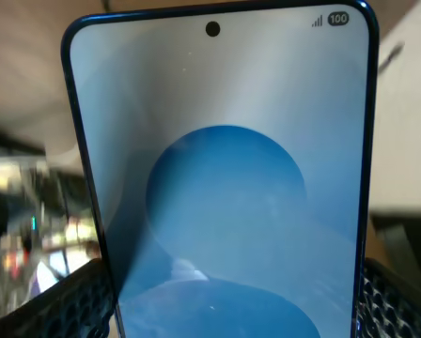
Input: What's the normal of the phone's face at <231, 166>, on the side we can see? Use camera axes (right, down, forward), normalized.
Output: [-0.12, 0.28, -0.95]
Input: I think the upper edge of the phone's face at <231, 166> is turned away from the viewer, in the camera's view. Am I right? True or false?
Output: False
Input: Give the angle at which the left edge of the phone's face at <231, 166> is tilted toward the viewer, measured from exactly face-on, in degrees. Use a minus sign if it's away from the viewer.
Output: -3
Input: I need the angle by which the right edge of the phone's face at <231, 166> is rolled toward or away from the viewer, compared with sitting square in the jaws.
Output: 4° toward the viewer
